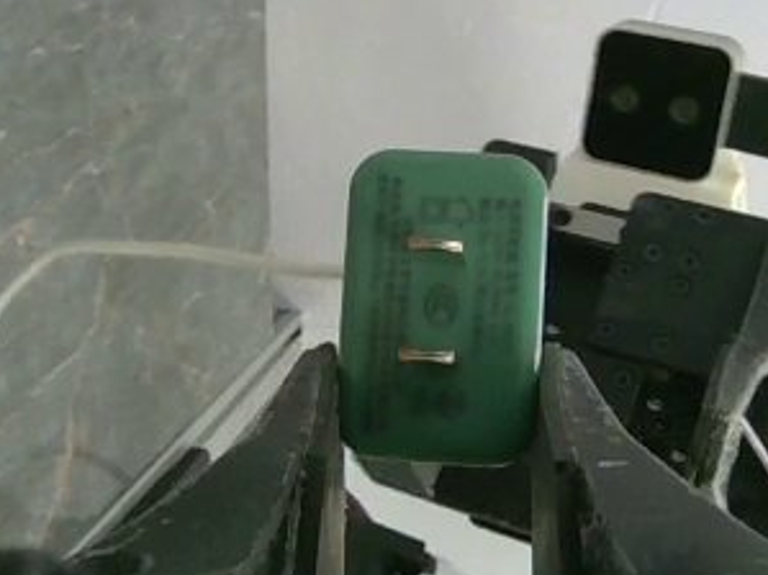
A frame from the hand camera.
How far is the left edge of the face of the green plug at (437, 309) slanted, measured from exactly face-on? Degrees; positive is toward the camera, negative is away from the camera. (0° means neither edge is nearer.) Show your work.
Normal (right, down, forward): (-0.13, -0.03, -0.99)
Result: -5
